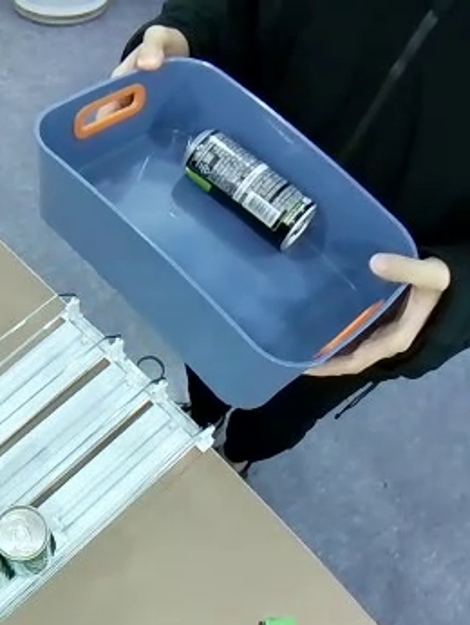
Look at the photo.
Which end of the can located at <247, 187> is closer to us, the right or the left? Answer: The right end.
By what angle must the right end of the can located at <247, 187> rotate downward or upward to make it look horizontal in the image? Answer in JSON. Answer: {"turn": "up", "degrees": 37}
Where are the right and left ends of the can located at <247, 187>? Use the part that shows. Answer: <304, 231> and <189, 144>
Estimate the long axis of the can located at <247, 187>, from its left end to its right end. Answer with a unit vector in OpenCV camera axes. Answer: x=0.76, y=0.64, z=-0.10
